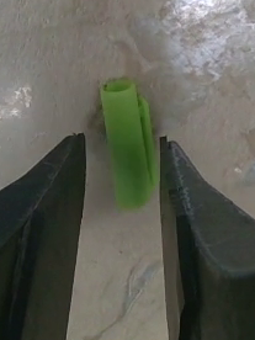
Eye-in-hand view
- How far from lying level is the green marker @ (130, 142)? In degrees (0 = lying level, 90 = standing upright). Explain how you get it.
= Ends: lower (141, 207); upper (120, 79)
Axis, upper to lower (right, down, forward): (0.14, 0.76, 0.63)
Up: (0.04, 0.53, -0.85)
Result: 7°
